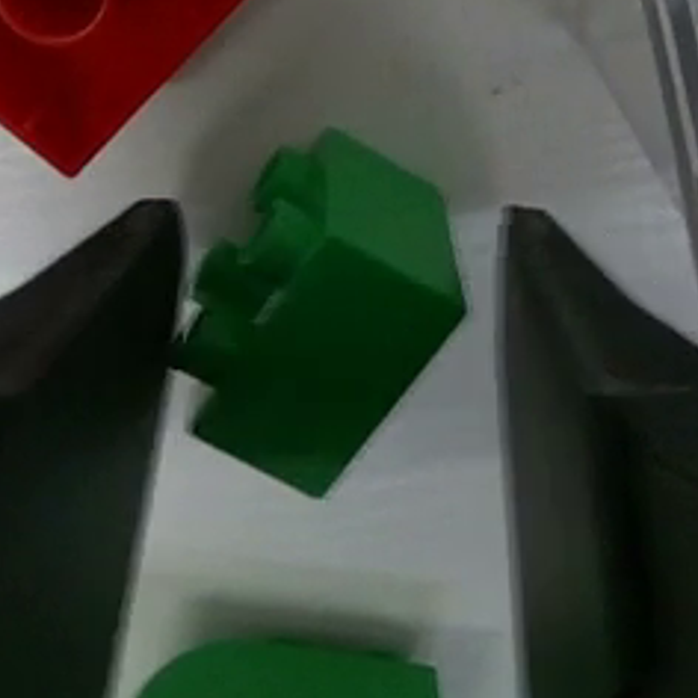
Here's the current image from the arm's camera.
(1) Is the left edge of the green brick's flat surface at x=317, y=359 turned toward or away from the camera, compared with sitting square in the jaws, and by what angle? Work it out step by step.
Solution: Normal (right, down, forward): (0.00, 0.55, -0.84)
Line between the fingertips: (1.00, 0.01, -0.02)
Result: Toward by 1°.
